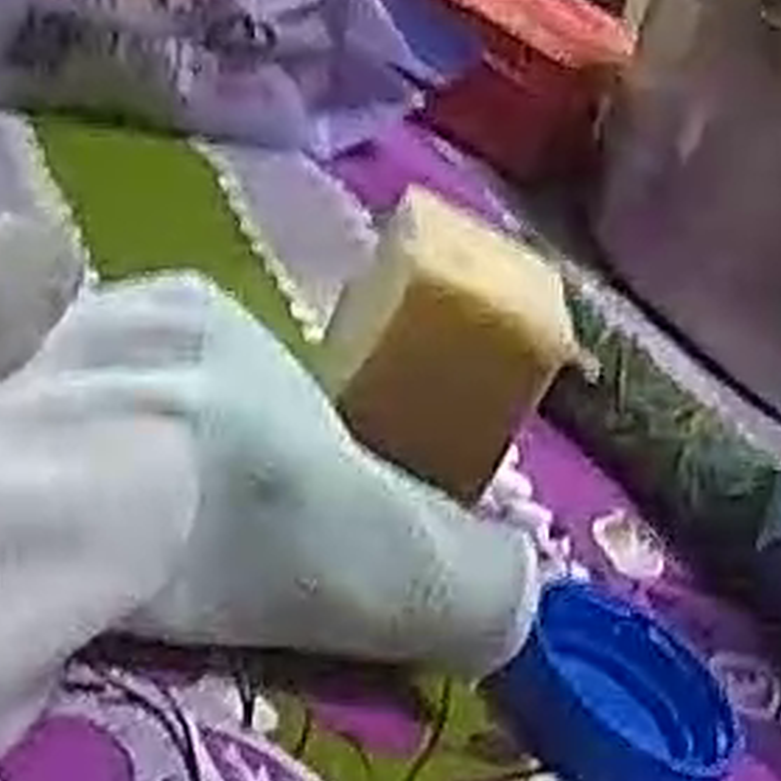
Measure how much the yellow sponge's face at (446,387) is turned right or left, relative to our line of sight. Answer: Left by 3 degrees
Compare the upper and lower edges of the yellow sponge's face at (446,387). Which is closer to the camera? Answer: Upper
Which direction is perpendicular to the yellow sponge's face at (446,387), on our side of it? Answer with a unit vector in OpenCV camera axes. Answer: (-0.07, 0.47, -0.88)
